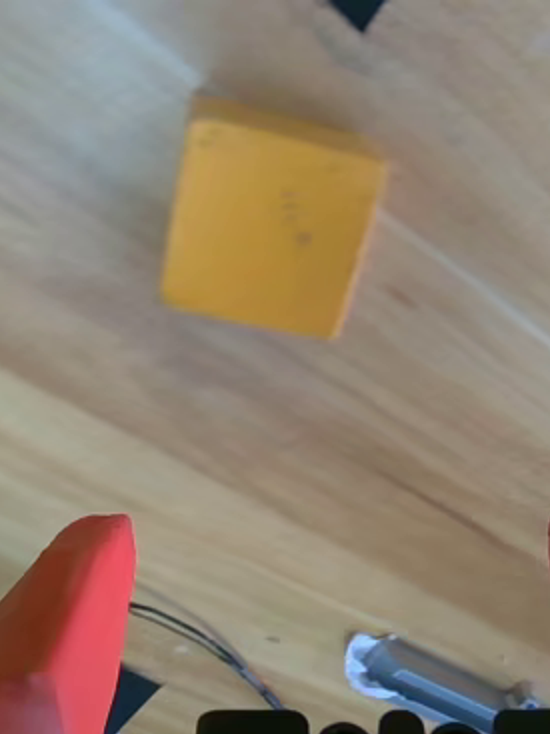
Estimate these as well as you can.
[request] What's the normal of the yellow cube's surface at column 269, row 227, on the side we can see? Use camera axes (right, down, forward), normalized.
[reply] x=0.05, y=0.40, z=-0.91
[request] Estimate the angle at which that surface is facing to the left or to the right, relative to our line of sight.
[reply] 2° right
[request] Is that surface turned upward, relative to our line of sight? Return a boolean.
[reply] false
